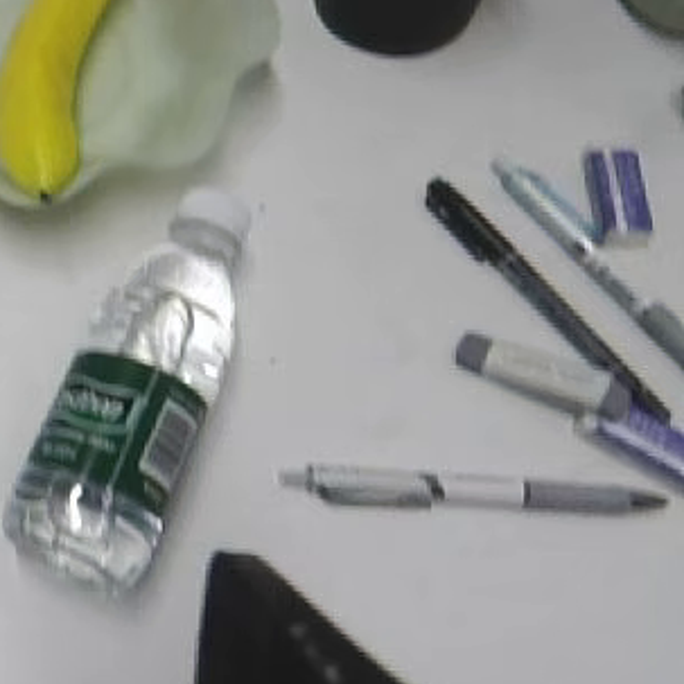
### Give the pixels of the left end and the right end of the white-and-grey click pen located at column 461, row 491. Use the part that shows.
column 280, row 481 and column 667, row 502

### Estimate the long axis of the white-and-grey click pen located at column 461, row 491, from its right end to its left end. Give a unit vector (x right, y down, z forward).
x=-0.98, y=-0.04, z=-0.19

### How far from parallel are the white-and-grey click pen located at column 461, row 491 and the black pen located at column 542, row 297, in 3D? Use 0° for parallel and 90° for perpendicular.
51°

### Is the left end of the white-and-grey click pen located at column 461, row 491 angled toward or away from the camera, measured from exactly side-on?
Toward the camera

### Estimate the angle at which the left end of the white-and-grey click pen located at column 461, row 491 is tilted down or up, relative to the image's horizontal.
3° up

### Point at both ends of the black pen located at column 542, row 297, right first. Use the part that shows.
column 667, row 418 and column 427, row 185

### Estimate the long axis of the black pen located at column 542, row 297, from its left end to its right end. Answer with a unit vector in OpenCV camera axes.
x=0.65, y=0.75, z=-0.15

